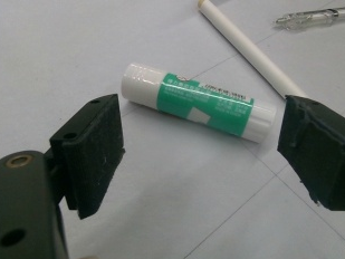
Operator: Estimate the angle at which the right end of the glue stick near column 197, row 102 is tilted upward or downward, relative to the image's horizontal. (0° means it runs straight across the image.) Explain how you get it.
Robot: Ends: right column 271, row 126; left column 122, row 79
Result: 18 deg down.
